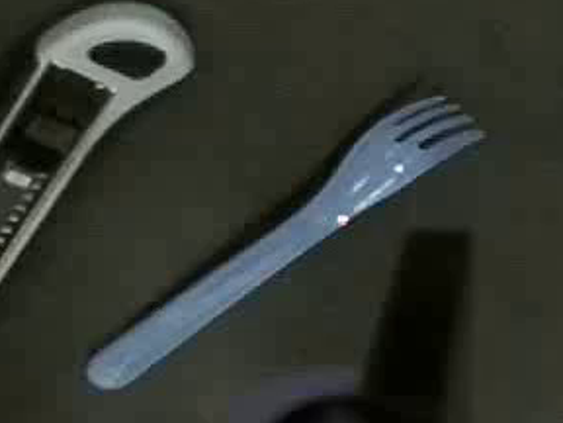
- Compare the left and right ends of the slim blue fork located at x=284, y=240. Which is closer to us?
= Right
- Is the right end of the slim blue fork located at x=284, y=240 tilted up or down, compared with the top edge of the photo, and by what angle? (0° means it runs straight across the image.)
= 37° up
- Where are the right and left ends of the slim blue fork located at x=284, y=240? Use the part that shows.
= x=461, y=105 and x=94, y=386
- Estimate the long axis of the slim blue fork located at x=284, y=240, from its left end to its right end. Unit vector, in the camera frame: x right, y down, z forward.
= [0.74, -0.58, -0.34]
